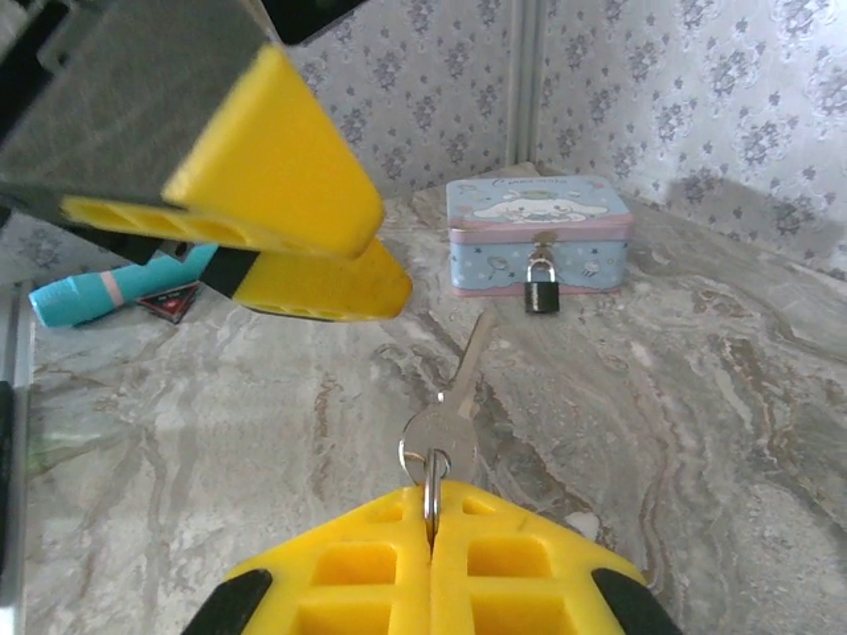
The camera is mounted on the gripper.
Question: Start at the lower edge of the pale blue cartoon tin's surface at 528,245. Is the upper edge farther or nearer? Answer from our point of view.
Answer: nearer

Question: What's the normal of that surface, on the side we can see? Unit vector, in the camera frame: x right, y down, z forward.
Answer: (-0.02, 0.66, -0.75)

